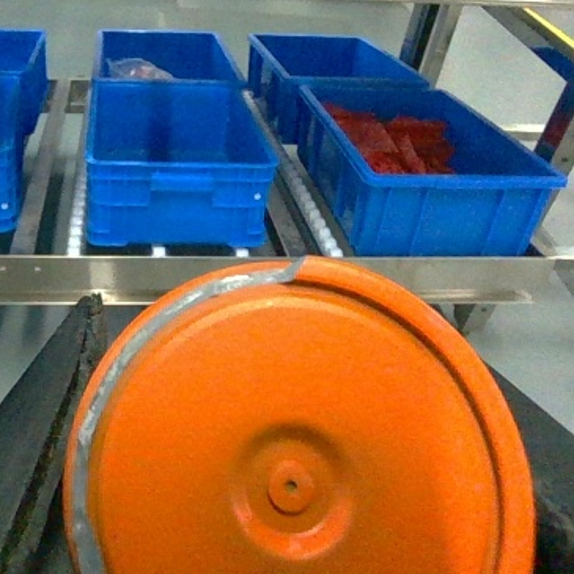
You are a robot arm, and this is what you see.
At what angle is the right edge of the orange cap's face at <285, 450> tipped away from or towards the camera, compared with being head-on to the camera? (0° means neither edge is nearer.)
8 degrees away from the camera.
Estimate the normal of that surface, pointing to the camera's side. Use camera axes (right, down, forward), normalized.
(0.14, 0.04, -0.99)
